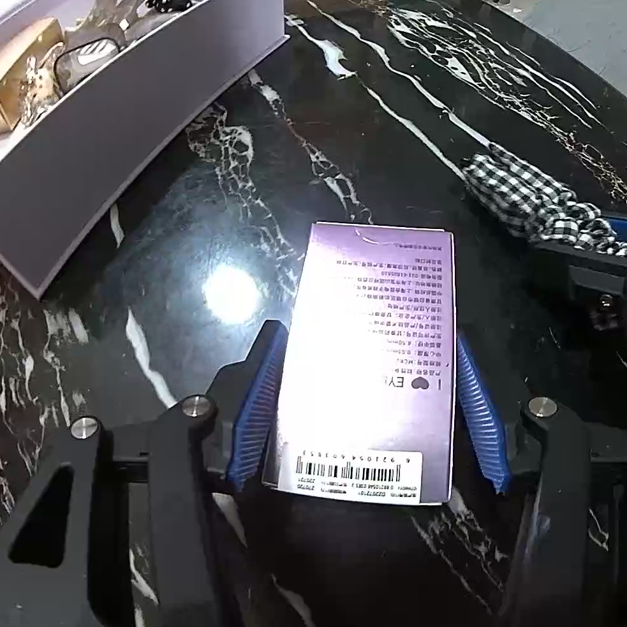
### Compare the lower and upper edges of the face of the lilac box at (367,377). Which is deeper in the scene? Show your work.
Normal (right, down, forward): x=-0.12, y=-0.38, z=-0.92
Result: Upper

